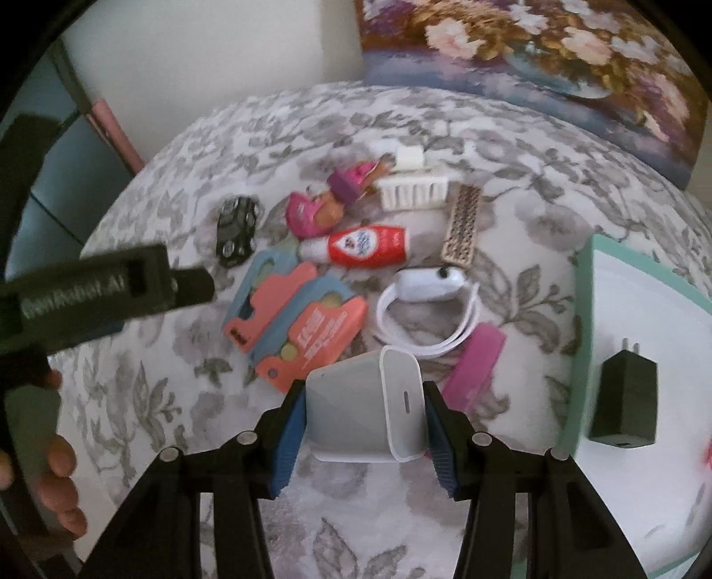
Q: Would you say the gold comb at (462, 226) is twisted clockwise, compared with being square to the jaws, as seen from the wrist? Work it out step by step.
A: Ends: upper (468, 184); lower (455, 267)
Axis, lower to upper (right, down, forward): (0.34, -0.85, 0.41)
Fingers: (0.02, -0.17, 0.99)
Result: yes
